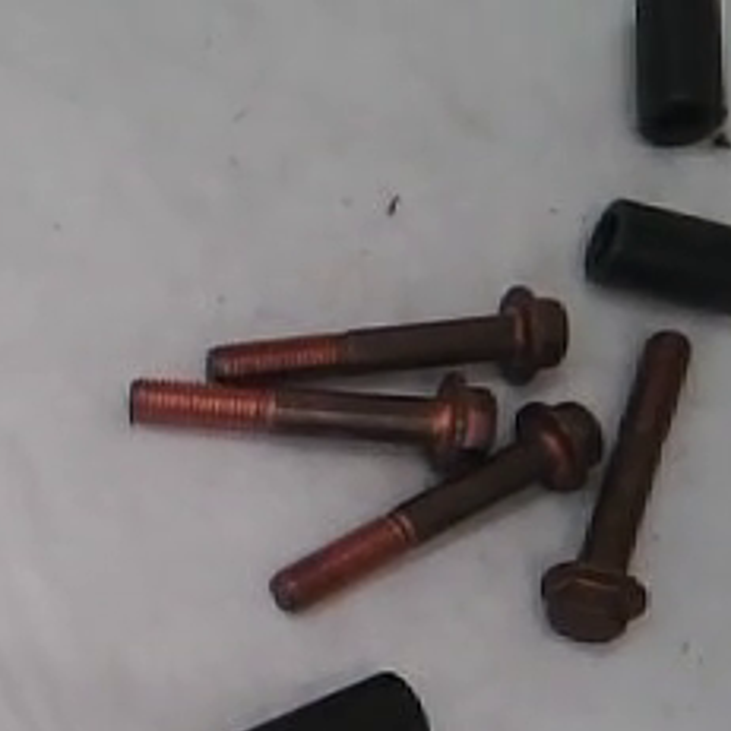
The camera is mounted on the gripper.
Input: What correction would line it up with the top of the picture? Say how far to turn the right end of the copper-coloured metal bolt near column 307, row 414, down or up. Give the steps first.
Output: Ends: right column 494, row 425; left column 130, row 402
Result: turn it 4° up
